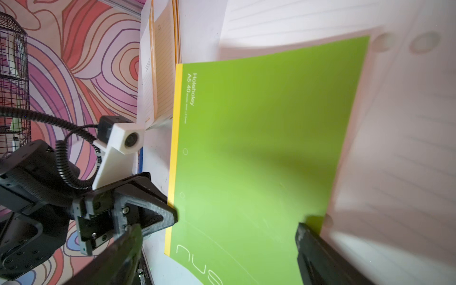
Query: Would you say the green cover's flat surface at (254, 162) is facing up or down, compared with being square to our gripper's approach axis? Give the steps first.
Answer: Normal (right, down, forward): x=-0.58, y=0.06, z=-0.81
Fingers: x=-0.03, y=-0.45, z=0.89
Result: up
